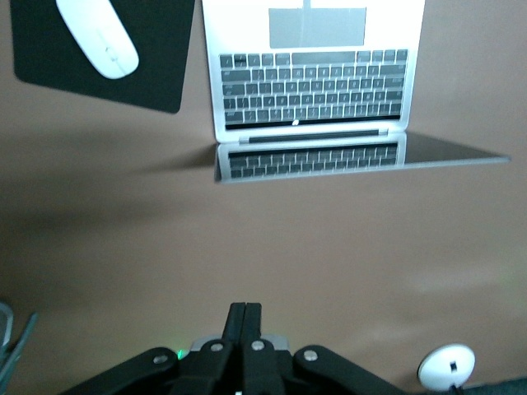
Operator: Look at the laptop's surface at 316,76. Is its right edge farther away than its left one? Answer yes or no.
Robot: Yes
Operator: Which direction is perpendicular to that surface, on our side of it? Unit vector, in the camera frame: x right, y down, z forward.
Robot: x=0.14, y=0.38, z=-0.92
